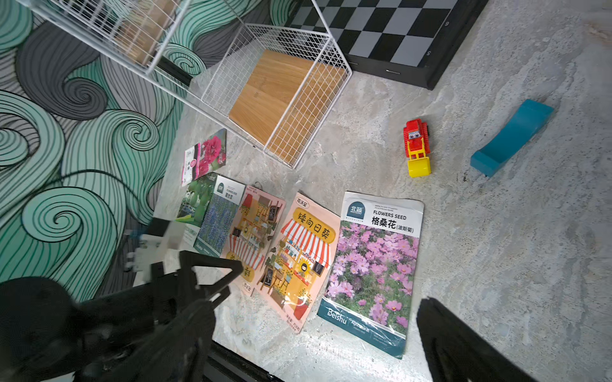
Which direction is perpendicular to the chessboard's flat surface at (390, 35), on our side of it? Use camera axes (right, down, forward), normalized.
(-0.53, -0.27, -0.80)
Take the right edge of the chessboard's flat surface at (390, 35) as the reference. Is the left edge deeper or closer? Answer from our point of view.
Deeper.
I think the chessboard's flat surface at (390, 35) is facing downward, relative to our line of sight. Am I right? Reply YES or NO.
NO
